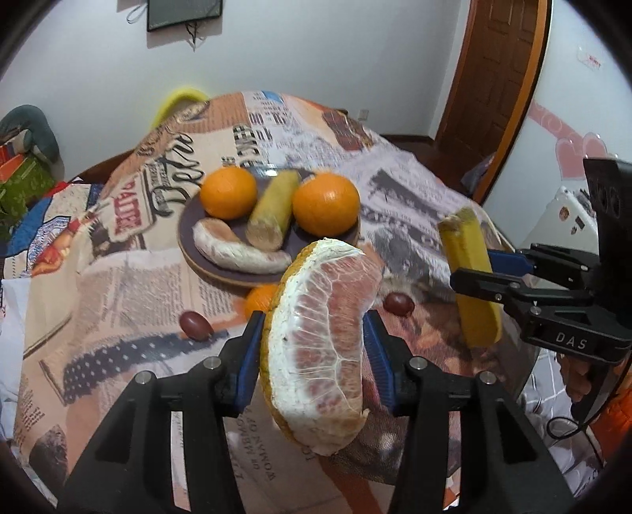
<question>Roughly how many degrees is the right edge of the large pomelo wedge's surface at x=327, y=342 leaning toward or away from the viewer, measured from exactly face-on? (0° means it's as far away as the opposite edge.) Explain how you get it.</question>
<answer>Normal (right, down, forward): [0.50, -0.49, -0.72]
Result: away from the viewer by 33°</answer>
